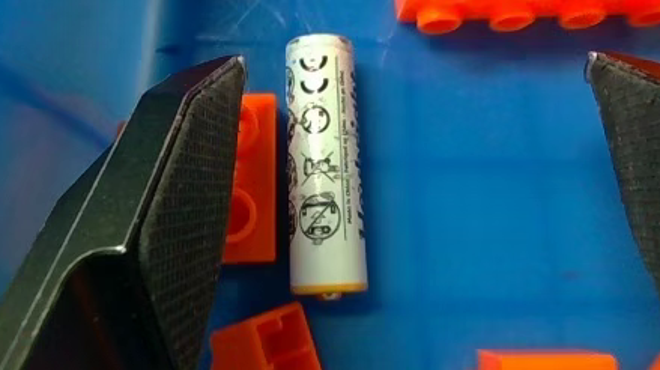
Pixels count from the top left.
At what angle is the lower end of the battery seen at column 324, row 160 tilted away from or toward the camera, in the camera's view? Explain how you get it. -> Ends: lower column 328, row 297; upper column 320, row 33
Axis, upper to lower (right, down, forward): [0.03, 0.99, -0.10]
Result: toward the camera by 8°
